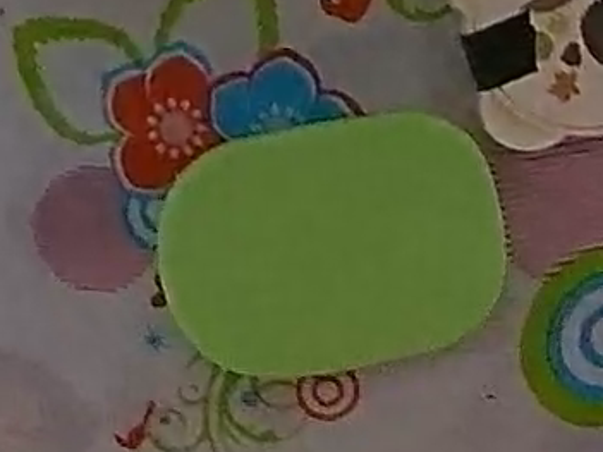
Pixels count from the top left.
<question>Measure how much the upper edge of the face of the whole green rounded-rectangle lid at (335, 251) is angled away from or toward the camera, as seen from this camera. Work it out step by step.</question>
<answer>Normal (right, down, forward): x=0.04, y=0.11, z=-0.99
Result: 8° toward the camera</answer>
